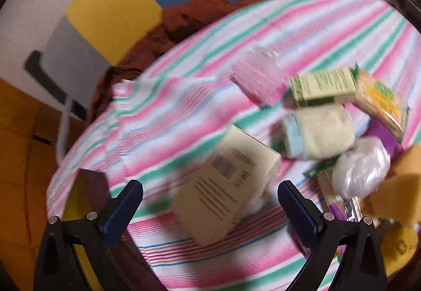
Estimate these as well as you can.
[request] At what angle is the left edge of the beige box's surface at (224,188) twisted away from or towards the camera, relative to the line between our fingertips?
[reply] Away by 26°.
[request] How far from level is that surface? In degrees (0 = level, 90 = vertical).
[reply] 3°.
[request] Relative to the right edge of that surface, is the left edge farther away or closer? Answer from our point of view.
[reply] Farther away.
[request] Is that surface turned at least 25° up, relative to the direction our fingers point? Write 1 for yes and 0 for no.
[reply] 1
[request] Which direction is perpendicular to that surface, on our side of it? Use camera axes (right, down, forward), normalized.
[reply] (-0.42, -0.26, -0.87)
